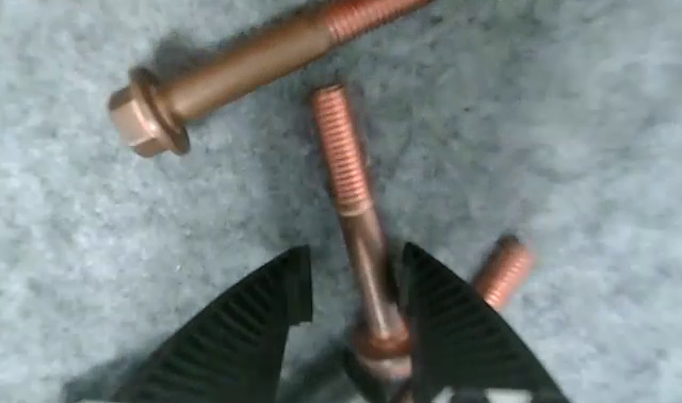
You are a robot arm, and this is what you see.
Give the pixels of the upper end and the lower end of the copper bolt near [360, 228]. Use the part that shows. [329, 87] and [393, 379]
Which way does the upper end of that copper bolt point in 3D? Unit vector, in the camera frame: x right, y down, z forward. x=-0.21, y=-0.93, z=-0.30
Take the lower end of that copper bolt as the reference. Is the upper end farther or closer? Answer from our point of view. Closer
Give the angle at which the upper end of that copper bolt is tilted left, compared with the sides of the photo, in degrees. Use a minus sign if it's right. 12
